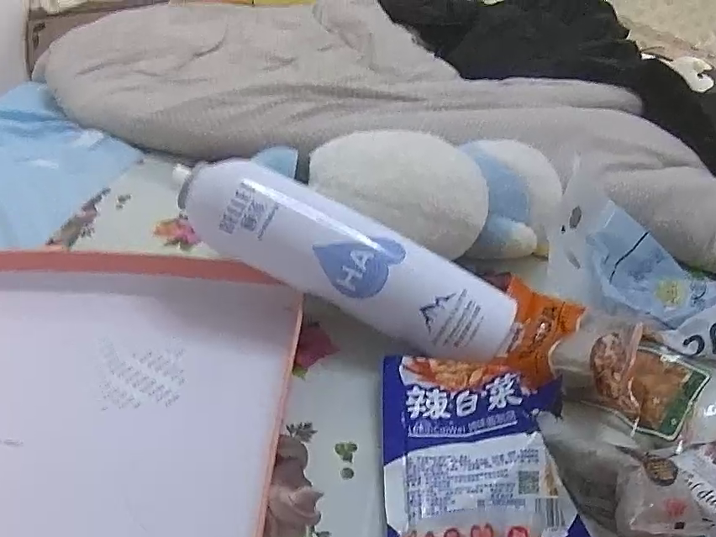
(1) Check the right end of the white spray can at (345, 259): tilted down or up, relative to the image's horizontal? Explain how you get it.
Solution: Ends: right (507, 345); left (181, 184)
Result: Down.
